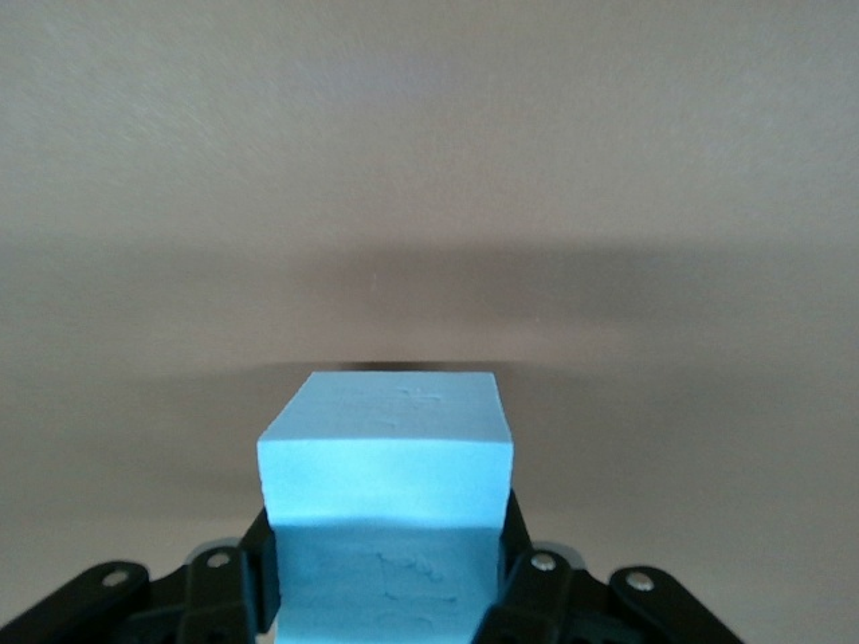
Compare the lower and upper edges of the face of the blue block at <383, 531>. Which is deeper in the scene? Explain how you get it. Normal (right, down, forward): [-0.01, 0.15, -0.99]
Result: the lower edge
